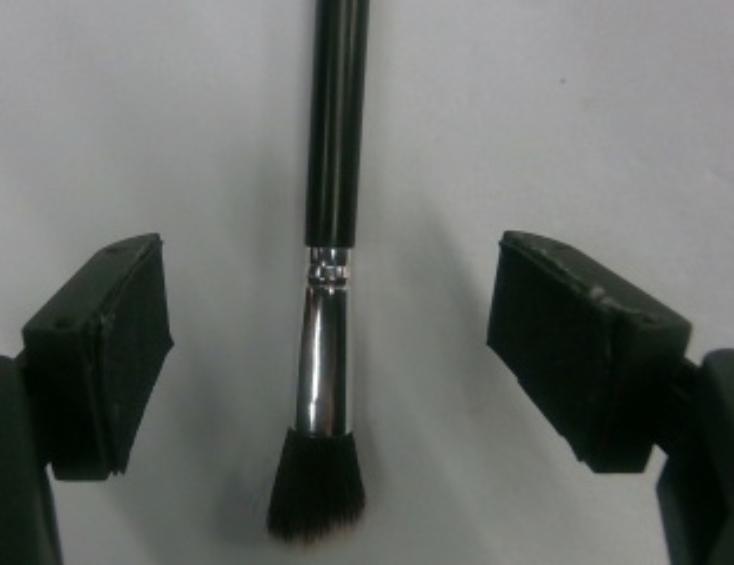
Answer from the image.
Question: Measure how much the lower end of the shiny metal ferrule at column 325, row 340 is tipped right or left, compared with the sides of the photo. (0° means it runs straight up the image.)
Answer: 1 degree left.

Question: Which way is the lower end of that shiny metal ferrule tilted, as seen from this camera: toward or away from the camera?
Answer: Away.

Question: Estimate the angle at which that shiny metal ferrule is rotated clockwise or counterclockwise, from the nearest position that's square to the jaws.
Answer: 0 degrees.

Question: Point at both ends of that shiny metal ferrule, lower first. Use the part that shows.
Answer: column 324, row 436 and column 327, row 247

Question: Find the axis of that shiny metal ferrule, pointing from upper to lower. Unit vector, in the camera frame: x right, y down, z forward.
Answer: [-0.03, 0.99, 0.16]

